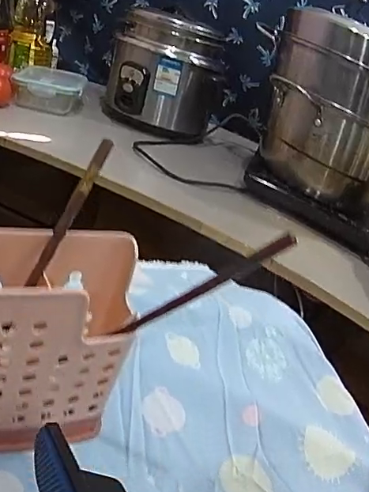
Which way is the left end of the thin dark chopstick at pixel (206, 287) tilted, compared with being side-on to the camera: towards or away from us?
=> Away from us.
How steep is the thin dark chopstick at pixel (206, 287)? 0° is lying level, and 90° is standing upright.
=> 56°.
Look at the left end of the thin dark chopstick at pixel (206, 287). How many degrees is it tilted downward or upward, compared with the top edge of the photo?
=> 28° downward.
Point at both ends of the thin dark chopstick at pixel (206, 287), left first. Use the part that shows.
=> (114, 334) and (295, 237)
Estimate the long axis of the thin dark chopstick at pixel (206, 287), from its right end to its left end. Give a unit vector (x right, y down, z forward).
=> x=-0.78, y=0.46, z=0.43
